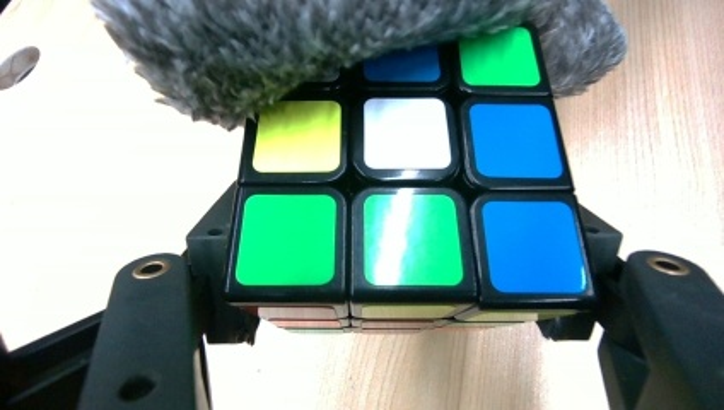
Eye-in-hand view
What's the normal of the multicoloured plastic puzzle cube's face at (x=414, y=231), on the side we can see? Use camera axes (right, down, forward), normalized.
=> x=-0.01, y=-0.35, z=-0.94
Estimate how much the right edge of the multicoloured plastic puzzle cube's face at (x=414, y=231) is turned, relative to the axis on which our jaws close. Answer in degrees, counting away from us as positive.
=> -1
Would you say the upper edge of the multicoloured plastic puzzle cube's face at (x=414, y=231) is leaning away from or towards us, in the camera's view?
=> away
